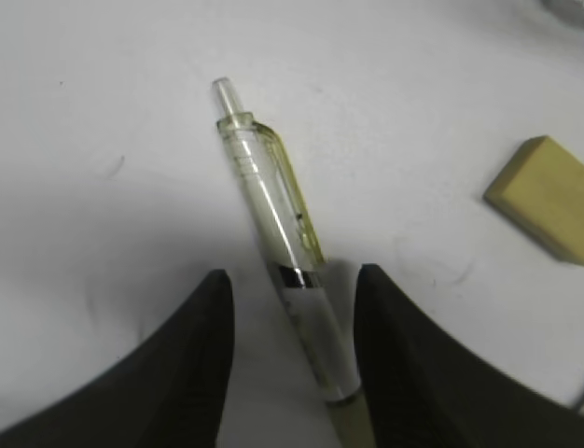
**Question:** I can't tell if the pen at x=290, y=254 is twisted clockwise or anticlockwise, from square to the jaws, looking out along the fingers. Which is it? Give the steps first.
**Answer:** Ends: upper x=227, y=76; lower x=359, y=447
Axis, lower to upper (right, down, forward): (-0.34, -0.94, 0.01)
Fingers: (-0.01, -0.45, 0.89)
Result: anticlockwise

